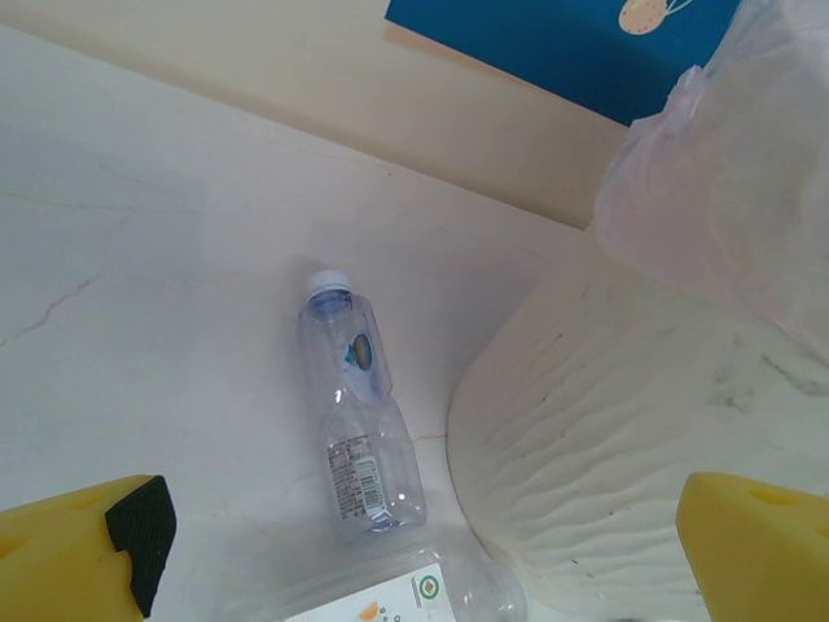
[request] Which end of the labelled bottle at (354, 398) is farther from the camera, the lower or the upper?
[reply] Upper.
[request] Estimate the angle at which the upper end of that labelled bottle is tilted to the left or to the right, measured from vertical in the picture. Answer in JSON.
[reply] {"direction": "left", "degrees": 12}
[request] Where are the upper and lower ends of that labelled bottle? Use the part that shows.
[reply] (326, 271) and (384, 534)
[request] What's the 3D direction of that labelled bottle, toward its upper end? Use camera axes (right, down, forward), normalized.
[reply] x=-0.26, y=-0.79, z=0.55
